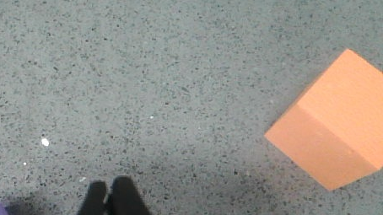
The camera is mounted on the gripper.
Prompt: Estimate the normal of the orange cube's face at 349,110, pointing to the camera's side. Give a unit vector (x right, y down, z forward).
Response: [0.18, -0.40, -0.90]

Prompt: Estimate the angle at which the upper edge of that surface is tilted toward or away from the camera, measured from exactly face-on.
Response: away by 26°

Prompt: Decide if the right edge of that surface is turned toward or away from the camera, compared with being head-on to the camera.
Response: away

